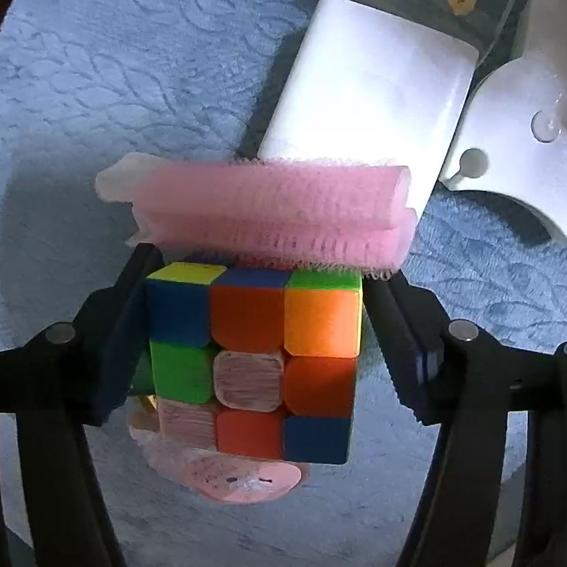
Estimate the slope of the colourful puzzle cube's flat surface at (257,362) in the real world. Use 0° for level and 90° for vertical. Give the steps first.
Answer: Normal (right, down, forward): x=-0.19, y=0.29, z=-0.94
Up: x=-0.21, y=0.25, z=-0.94
Result: 2 degrees
